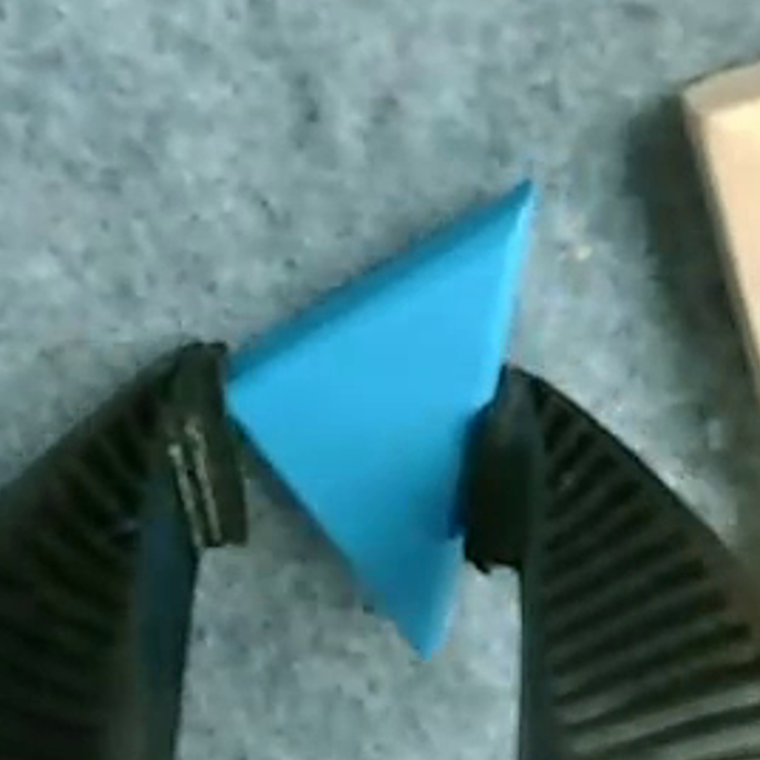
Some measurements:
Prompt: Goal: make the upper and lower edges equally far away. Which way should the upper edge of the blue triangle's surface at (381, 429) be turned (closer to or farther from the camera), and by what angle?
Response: Turn it 32 deg farther from the camera

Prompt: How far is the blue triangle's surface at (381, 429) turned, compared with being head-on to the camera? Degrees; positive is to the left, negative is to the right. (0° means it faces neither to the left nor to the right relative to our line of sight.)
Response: 1

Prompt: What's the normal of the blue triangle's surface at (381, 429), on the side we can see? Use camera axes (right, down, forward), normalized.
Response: x=-0.01, y=0.50, z=-0.87

